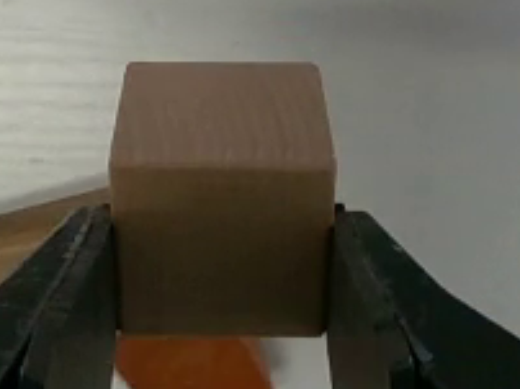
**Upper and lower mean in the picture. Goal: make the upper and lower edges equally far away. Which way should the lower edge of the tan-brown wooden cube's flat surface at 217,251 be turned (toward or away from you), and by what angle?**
Turn it toward me by 32°.

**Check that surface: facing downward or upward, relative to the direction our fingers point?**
Upward.

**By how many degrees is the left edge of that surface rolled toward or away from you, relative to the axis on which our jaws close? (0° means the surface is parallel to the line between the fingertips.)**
Away from me by 1°.

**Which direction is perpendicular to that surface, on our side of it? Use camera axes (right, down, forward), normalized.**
[0.01, 0.48, -0.88]

